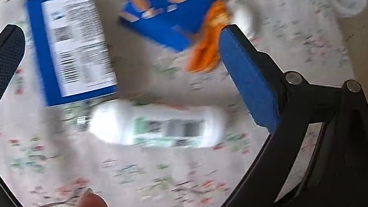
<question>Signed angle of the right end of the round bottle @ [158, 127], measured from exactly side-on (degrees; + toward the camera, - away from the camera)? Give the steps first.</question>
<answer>Ends: right [227, 127]; left [89, 119]
Axis, left to right (right, down, forward): (0.94, 0.07, 0.34)
Result: -16</answer>
